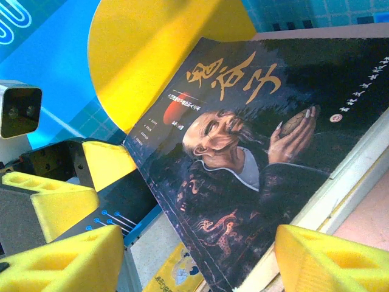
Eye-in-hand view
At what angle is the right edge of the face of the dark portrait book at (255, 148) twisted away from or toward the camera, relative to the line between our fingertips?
38 degrees toward the camera
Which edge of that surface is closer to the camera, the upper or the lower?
the lower edge
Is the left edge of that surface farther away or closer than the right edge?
farther away
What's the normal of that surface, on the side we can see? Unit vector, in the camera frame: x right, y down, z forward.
x=-0.63, y=-0.53, z=-0.57
